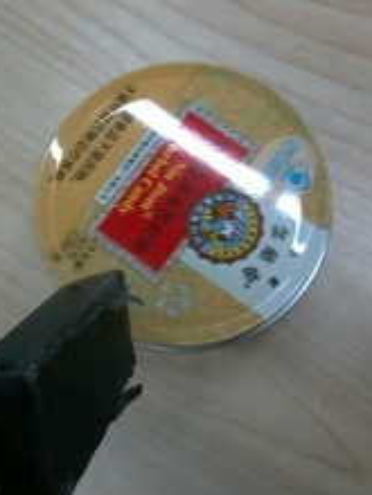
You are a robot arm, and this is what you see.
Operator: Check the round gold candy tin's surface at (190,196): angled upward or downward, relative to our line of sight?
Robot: Up
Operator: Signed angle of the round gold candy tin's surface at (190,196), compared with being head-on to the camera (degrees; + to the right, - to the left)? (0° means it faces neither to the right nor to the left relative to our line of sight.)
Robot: -9
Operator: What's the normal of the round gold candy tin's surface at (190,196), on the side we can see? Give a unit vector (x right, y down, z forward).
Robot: [-0.16, -0.19, -0.97]
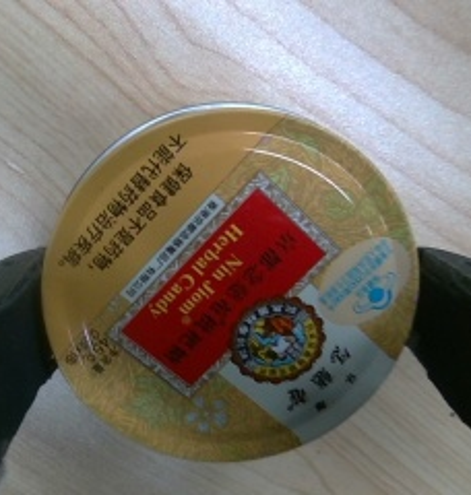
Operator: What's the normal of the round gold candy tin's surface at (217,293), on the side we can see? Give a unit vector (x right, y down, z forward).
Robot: [0.12, 0.27, -0.96]
